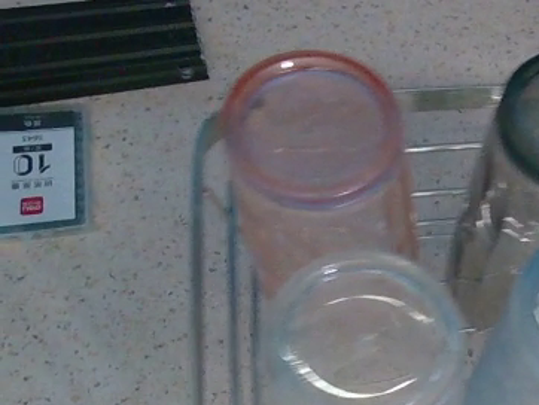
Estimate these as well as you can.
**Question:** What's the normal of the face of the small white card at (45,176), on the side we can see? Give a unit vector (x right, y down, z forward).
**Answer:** x=-0.17, y=-0.55, z=-0.82

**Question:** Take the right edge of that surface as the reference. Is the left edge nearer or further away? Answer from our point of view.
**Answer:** Further away.

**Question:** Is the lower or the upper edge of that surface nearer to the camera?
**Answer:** The lower edge.

